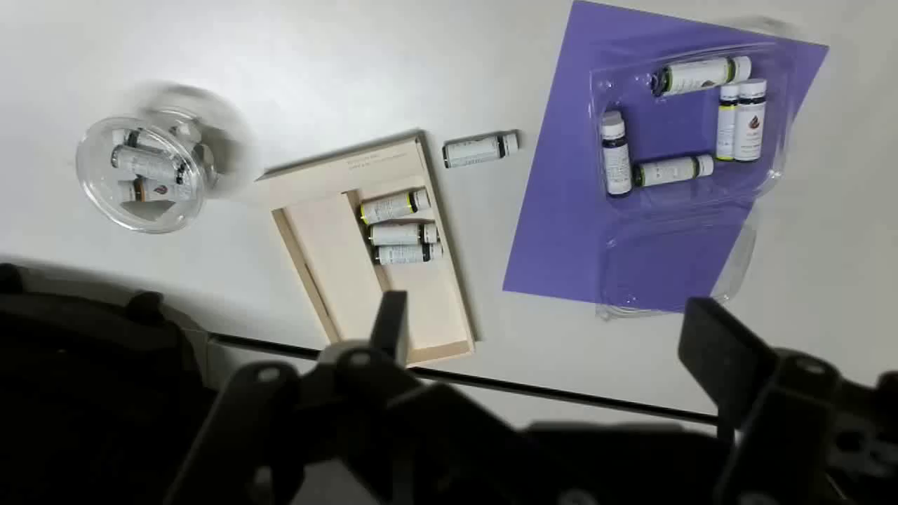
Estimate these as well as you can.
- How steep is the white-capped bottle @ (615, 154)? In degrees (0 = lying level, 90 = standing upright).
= 4 deg
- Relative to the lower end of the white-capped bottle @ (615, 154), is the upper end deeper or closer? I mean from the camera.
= closer
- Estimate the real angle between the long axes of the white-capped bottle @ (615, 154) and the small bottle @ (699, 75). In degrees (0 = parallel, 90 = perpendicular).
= 87 deg
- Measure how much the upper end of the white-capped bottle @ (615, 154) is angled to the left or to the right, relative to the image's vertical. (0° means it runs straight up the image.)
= 6 deg to the left
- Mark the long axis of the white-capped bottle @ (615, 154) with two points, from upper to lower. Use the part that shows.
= (610, 110) and (619, 197)
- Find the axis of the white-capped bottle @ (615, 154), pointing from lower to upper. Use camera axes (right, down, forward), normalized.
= (-0.24, -0.88, -0.41)
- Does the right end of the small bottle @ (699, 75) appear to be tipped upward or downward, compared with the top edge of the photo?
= upward
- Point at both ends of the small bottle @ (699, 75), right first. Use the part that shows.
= (751, 66) and (650, 84)
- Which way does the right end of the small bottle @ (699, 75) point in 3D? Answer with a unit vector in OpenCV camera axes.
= (0.98, -0.16, -0.09)
